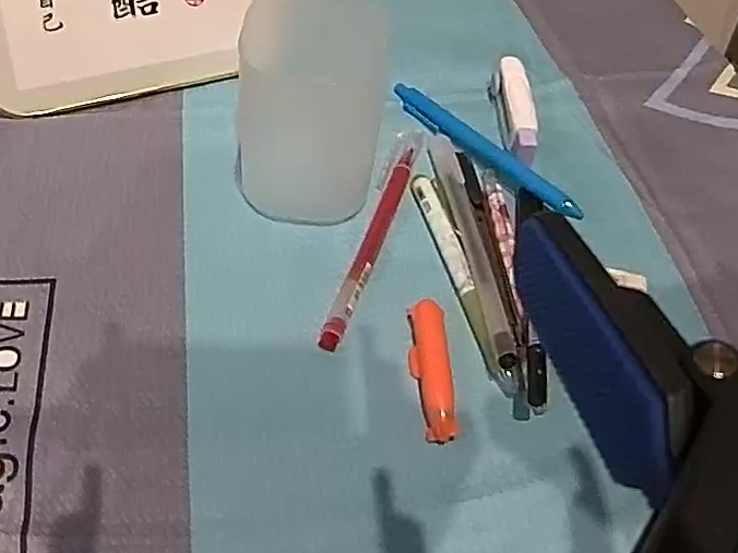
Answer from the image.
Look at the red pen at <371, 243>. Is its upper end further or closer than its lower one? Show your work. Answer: Ends: upper <414, 135>; lower <324, 350>
Axis, lower to upper (right, down, forward): x=0.30, y=-0.76, z=0.57
Result: further
